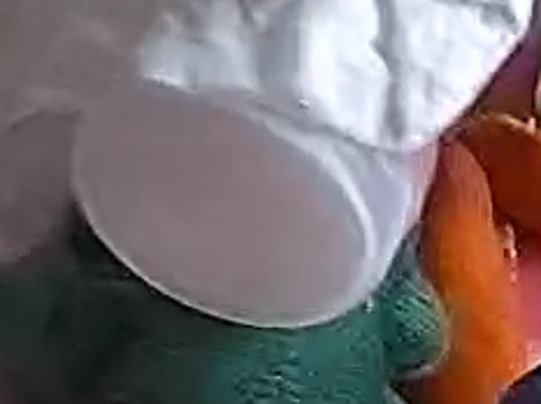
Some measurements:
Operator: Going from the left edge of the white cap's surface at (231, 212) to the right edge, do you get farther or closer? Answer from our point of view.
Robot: closer
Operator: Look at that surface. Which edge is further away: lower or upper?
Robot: lower
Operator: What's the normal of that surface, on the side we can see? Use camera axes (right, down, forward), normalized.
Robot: x=-0.28, y=0.66, z=-0.70
